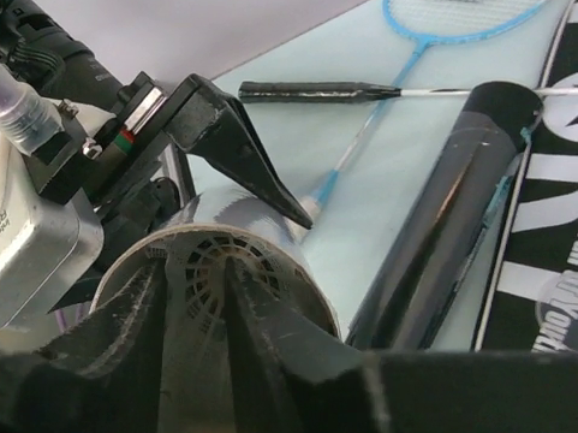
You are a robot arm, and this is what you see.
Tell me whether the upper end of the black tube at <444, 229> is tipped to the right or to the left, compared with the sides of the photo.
To the right
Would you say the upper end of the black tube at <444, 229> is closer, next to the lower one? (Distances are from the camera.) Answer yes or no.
No
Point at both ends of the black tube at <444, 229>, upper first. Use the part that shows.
<516, 84> and <379, 360>
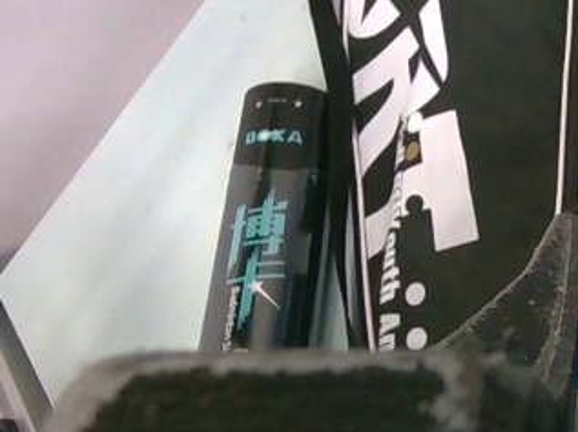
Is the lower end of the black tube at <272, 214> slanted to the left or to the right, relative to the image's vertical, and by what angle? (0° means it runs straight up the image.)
7° to the left
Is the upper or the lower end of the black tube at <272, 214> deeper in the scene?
The upper end
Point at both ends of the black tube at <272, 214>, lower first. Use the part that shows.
<256, 351> and <288, 83>
